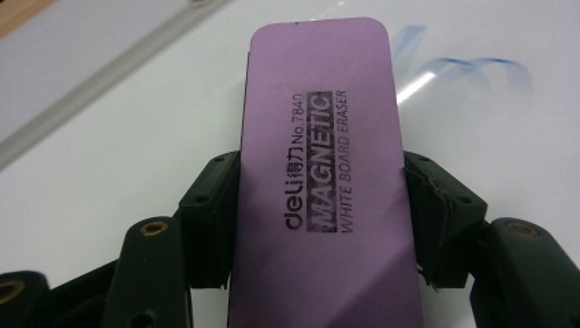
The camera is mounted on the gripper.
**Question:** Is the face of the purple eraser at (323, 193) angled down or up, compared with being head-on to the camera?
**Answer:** Up.

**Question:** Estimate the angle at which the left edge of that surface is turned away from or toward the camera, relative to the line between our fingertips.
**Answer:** 5 degrees away.

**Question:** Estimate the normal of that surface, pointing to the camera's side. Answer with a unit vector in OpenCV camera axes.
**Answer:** [-0.09, -0.33, -0.94]

